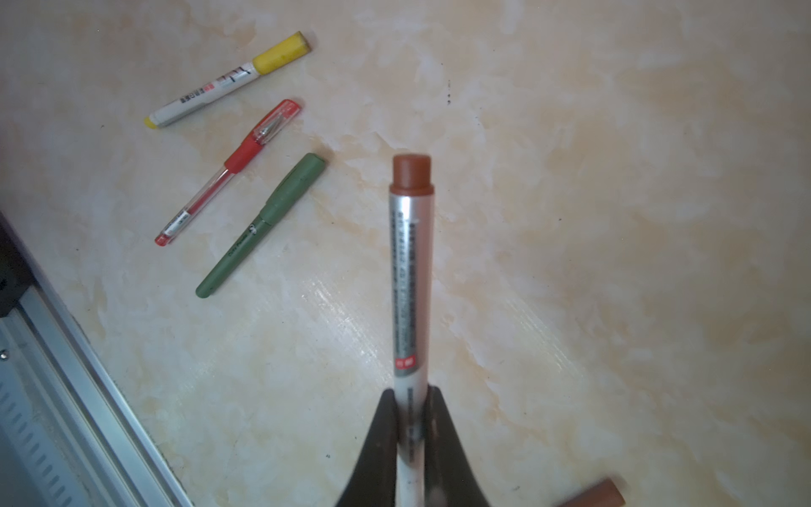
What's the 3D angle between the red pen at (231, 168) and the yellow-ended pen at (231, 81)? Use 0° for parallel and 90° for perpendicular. 20 degrees
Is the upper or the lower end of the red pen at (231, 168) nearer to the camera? upper
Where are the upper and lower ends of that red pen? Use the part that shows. (294, 100) and (158, 245)
